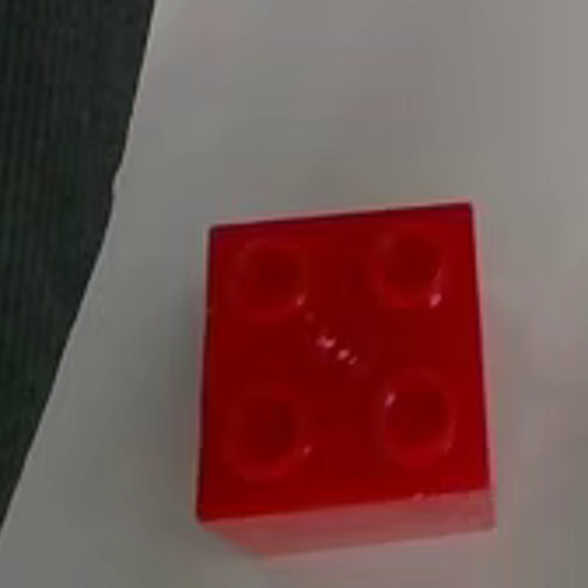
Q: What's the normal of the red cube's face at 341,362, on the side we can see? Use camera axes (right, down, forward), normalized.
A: (-0.16, -0.26, -0.95)
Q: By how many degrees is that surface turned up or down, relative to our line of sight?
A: Up by 13°.
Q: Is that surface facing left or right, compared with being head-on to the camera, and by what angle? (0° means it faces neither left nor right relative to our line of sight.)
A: Left by 8°.
